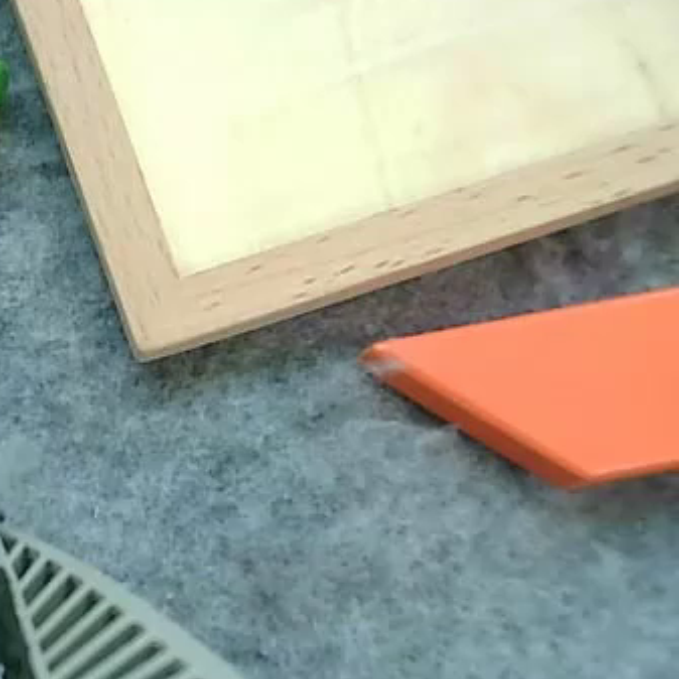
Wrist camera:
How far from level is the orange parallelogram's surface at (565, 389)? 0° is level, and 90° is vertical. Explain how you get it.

Normal (right, down, forward): [0.20, -0.28, -0.94]
Up: [0.21, -0.22, -0.95]
Result: 3°.

